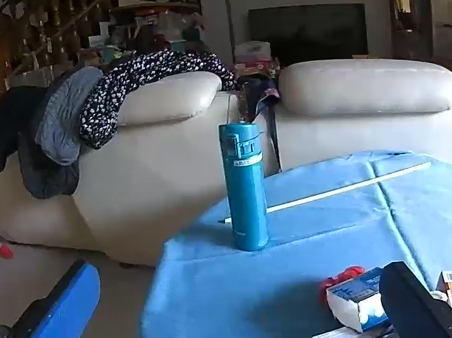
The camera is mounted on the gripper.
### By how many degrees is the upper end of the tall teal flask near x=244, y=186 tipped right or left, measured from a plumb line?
2 degrees left

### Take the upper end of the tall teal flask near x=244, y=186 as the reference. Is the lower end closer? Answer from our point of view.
no

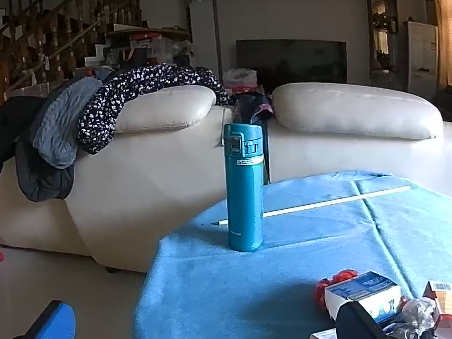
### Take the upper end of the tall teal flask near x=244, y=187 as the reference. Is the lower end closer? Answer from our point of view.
no

